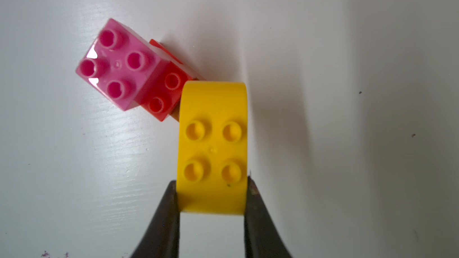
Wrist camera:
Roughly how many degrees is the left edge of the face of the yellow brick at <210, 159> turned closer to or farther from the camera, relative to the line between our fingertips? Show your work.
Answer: Normal (right, down, forward): x=0.06, y=0.08, z=-1.00
Line between the fingertips: x=0.99, y=0.00, z=0.10
Result: 3° farther.
